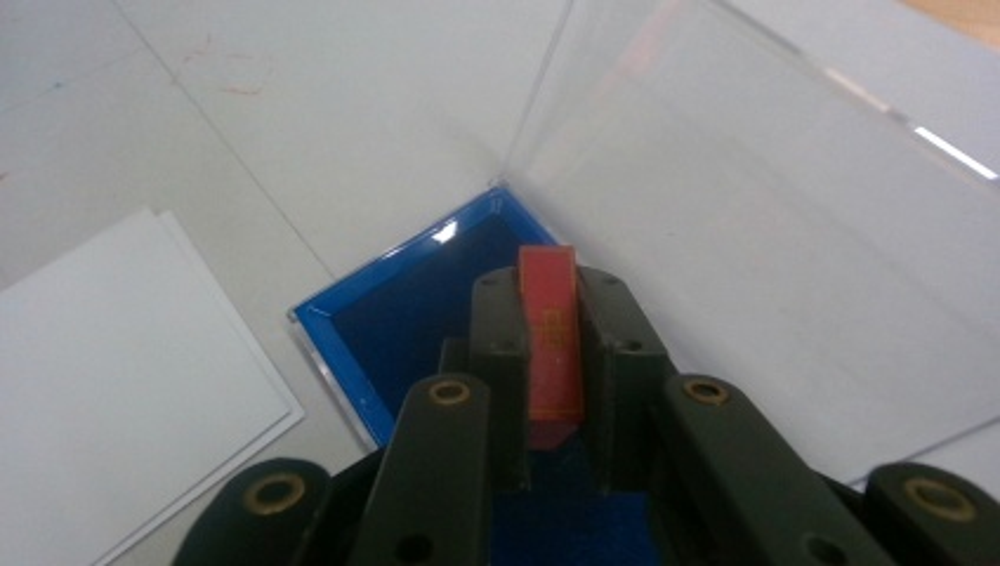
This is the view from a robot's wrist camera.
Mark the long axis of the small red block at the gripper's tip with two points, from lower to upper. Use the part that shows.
(559,446) and (548,245)
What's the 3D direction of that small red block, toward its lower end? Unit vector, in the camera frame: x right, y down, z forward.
[0.00, 0.88, -0.47]
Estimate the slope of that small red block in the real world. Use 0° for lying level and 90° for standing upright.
0 degrees.
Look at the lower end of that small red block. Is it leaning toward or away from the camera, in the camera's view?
Toward the camera.
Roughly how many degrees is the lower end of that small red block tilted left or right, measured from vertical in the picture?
Right by 3 degrees.
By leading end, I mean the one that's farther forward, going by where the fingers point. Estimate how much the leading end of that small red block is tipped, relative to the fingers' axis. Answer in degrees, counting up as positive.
44
